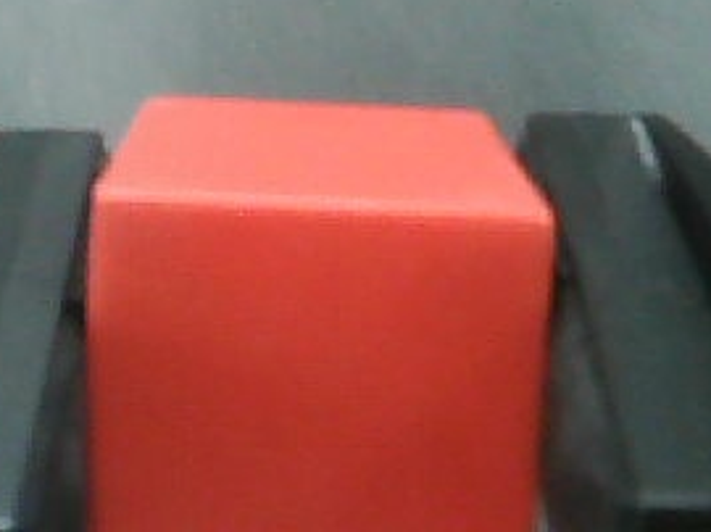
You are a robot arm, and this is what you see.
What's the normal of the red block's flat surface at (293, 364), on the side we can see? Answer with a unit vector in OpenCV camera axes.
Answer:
(0.08, 0.42, -0.91)
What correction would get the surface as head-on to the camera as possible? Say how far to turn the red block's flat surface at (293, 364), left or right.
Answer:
Turn it left by 2°.
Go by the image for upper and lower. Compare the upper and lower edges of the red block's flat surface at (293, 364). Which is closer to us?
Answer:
Upper.
